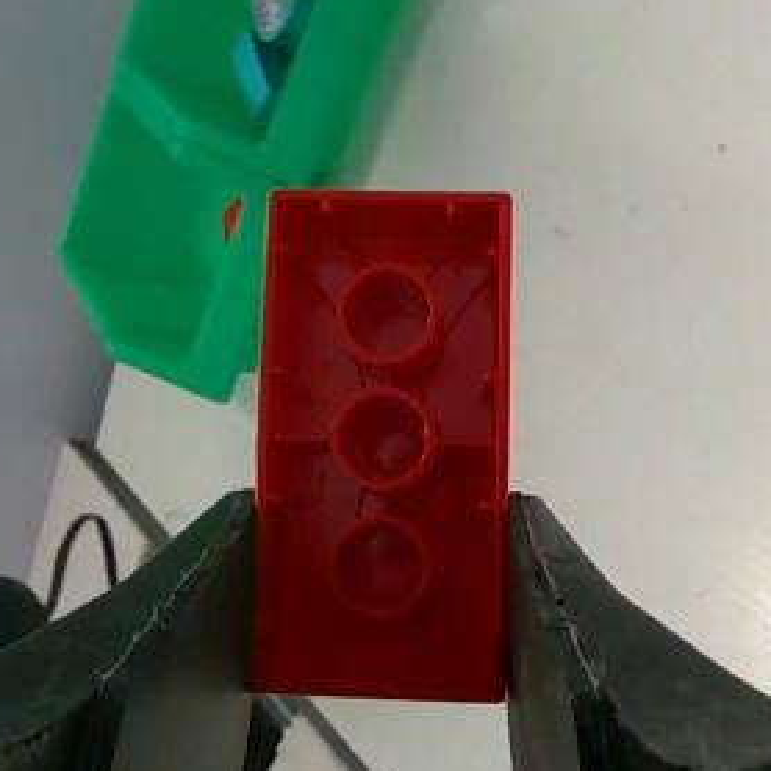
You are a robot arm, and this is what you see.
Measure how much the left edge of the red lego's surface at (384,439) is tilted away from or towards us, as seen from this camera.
5° away from us.
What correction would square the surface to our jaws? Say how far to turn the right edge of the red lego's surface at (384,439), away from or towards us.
Turn it 3° away from us.
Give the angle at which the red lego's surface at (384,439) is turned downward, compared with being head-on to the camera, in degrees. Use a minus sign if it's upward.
-7
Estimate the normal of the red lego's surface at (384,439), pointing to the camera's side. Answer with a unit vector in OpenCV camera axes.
(-0.09, -0.17, -0.98)
